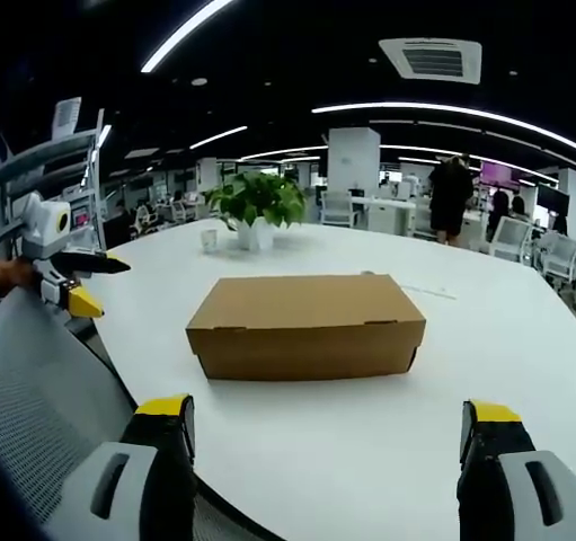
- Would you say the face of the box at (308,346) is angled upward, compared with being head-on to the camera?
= No.
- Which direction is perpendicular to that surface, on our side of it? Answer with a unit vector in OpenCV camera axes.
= x=-0.06, y=0.38, z=-0.93
